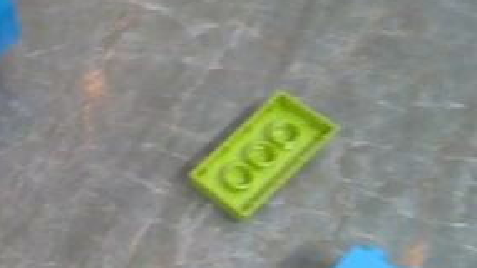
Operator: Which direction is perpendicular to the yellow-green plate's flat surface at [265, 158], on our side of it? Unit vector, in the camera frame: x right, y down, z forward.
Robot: x=0.13, y=-0.52, z=-0.84
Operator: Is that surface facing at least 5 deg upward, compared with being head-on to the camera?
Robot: Yes.
